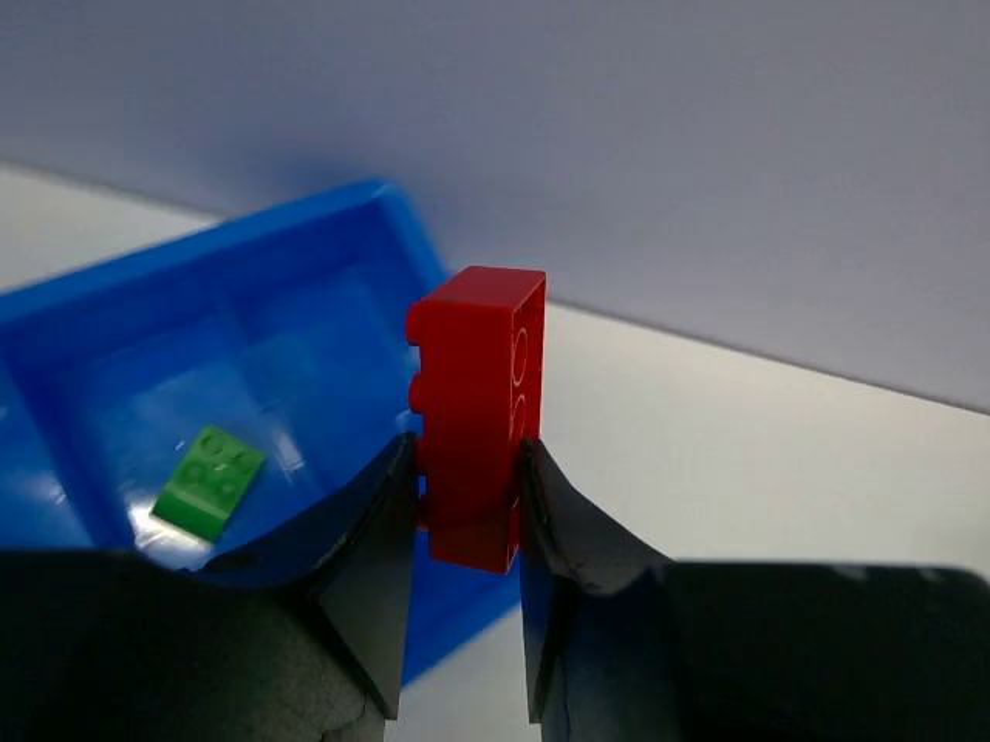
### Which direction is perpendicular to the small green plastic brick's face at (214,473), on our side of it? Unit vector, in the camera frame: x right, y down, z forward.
(0.37, -0.21, -0.90)

